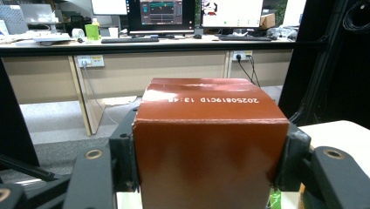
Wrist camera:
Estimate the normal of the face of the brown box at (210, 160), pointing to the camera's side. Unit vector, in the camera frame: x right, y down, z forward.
x=0.05, y=0.40, z=-0.92
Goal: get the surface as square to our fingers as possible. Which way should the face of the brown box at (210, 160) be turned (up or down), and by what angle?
Turn it up by 6°
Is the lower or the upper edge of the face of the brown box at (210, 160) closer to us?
Upper
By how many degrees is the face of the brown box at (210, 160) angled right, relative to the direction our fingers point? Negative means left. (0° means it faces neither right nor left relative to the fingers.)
3
